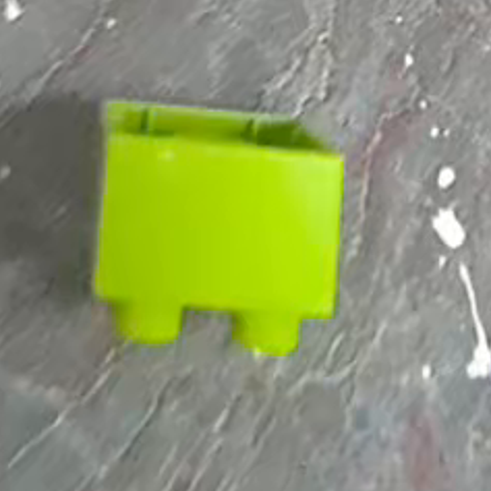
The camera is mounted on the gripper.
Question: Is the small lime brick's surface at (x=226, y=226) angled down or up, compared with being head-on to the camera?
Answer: Down

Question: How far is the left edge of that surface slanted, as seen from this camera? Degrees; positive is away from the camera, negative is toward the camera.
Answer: -2

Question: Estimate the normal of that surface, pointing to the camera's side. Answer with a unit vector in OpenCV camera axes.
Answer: x=0.04, y=0.30, z=-0.95

